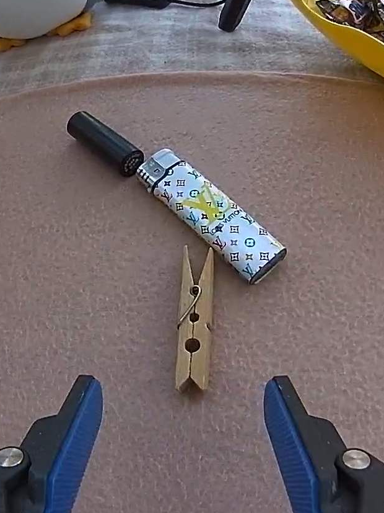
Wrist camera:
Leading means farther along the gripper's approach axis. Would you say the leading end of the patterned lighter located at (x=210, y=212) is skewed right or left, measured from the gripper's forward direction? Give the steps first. Ends: left (x=147, y=157); right (x=272, y=269)
Axis, right to left (right, down, forward): [-0.65, -0.65, 0.40]
Fingers: [-0.03, -0.18, 0.98]
Result: Left.
